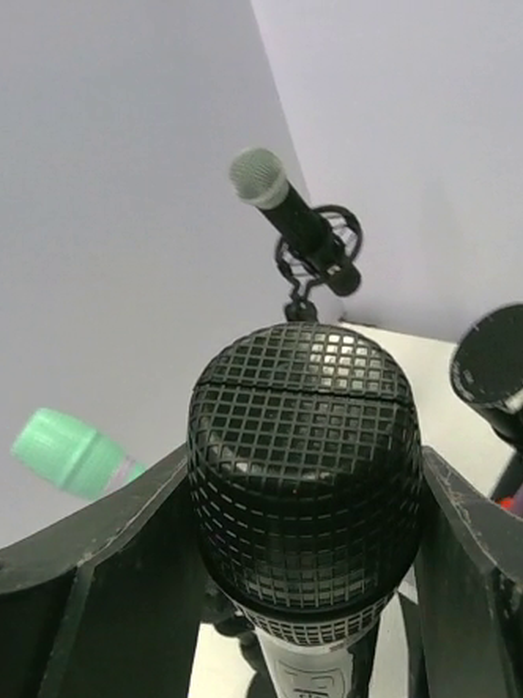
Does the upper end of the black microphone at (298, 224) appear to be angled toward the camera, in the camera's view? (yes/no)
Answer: Yes.
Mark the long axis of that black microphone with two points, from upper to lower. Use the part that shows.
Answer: (237, 156) and (356, 289)
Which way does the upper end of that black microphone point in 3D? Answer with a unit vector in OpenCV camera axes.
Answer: x=-0.53, y=-0.38, z=-0.76
